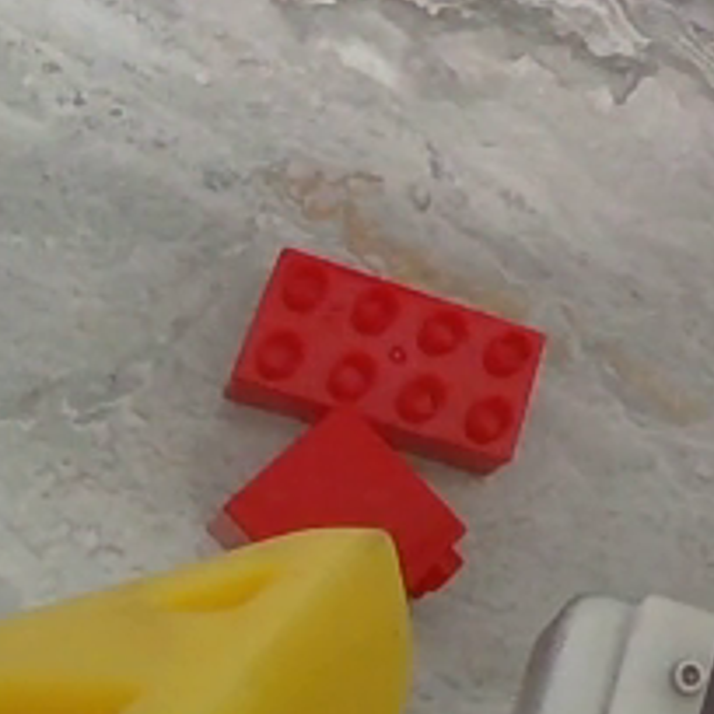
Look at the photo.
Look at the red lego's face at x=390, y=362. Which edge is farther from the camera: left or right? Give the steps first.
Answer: Normal (right, down, forward): [0.16, -0.19, -0.97]
Result: the right edge
